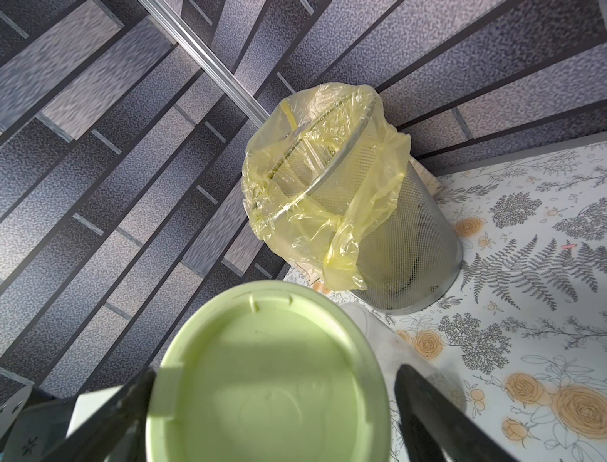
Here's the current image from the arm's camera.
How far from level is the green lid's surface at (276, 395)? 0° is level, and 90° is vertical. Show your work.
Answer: Normal (right, down, forward): (0.09, -0.43, -0.90)
Up: (-0.67, -0.61, -0.41)
Result: 55 deg
